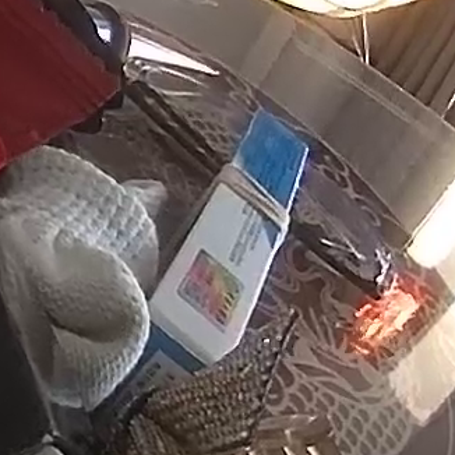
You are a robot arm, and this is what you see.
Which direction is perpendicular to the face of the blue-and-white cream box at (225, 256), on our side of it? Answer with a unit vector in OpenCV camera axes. [0.59, -0.68, -0.44]
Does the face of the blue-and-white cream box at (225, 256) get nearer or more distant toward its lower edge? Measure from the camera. Nearer
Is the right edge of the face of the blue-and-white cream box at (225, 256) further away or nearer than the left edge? Further away
